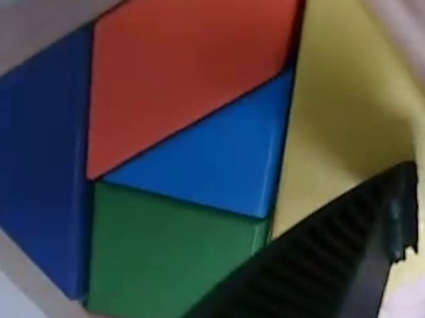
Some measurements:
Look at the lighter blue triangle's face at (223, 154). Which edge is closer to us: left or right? Right.
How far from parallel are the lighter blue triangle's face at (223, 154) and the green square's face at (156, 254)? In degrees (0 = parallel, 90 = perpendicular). 3°.
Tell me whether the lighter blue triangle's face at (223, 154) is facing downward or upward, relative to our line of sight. Down.
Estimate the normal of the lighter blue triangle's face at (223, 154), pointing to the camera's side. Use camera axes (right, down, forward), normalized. x=-0.36, y=0.47, z=-0.81
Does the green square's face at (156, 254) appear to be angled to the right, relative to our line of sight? No.
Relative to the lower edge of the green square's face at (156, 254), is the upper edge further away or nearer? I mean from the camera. Nearer.
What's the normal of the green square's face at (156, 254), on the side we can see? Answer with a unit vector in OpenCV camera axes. x=-0.36, y=0.51, z=-0.78
